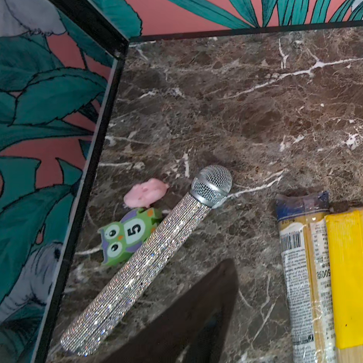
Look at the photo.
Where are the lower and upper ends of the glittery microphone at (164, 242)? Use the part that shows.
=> (72, 352) and (225, 168)
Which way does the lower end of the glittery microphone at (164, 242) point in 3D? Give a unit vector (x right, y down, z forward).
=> (-0.60, 0.78, 0.16)
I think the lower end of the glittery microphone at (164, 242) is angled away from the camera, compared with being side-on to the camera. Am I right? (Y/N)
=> Y
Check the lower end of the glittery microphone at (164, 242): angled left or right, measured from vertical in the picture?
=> left
